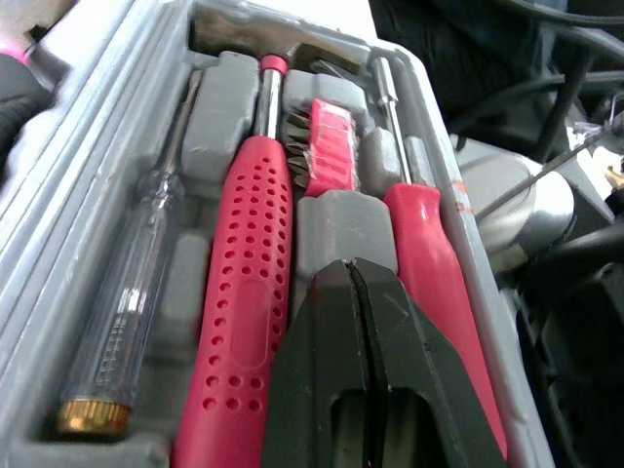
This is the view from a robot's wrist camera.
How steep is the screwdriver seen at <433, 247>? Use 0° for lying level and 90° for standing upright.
6°
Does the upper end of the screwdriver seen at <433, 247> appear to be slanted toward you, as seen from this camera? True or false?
false
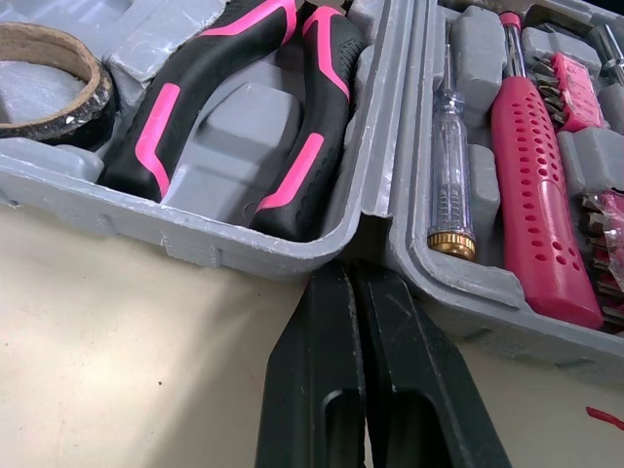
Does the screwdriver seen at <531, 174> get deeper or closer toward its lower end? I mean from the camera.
closer
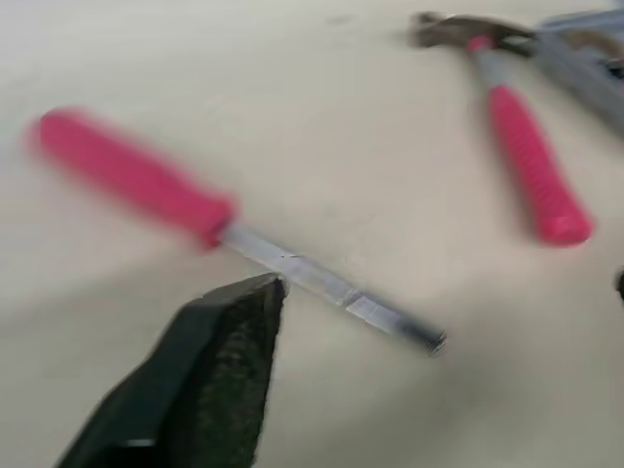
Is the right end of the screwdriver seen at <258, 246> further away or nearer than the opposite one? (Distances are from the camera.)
nearer
